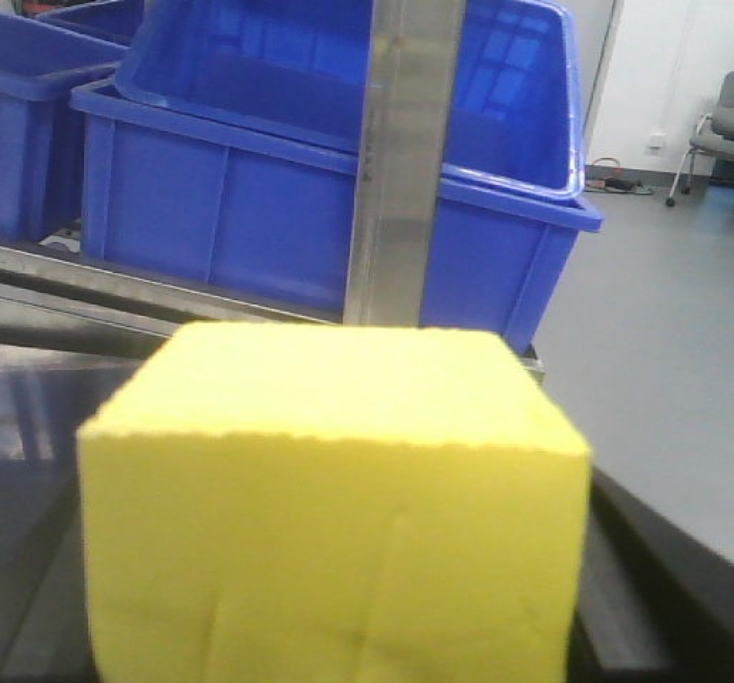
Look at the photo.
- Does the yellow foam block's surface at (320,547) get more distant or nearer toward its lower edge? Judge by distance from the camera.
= More distant
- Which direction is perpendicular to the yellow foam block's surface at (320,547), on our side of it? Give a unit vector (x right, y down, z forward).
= [0.03, 0.38, -0.93]
